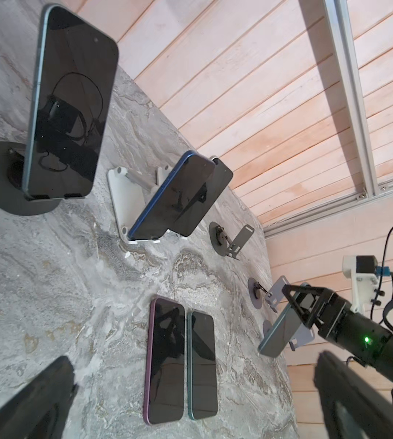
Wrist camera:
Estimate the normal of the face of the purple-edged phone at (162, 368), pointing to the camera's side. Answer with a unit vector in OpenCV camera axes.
[0.79, -0.33, -0.51]
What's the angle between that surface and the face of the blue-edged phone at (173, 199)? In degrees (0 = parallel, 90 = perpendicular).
65°.
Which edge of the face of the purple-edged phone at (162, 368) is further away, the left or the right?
Right.
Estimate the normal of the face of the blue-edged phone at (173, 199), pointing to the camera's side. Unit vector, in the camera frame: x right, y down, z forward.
[0.57, 0.71, -0.40]
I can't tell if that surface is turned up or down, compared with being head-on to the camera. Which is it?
Down.
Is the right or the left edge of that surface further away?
Right.
